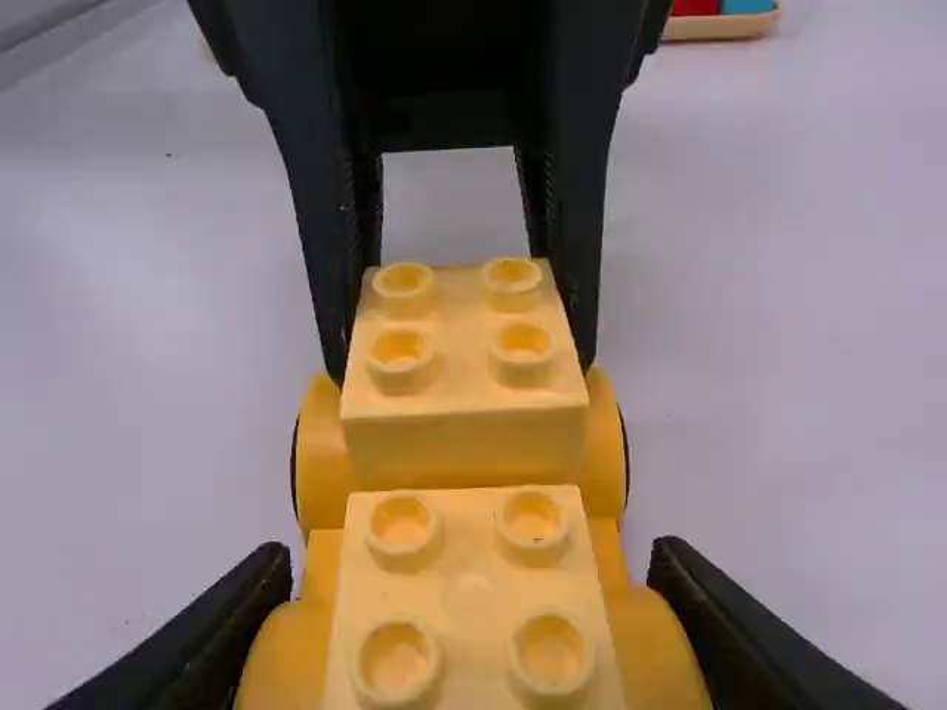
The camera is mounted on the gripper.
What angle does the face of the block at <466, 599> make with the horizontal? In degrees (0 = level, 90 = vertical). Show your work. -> Normal (right, down, forward): [-0.03, -0.74, -0.67]
Up: [-0.04, -0.74, -0.68]
Result: 1°
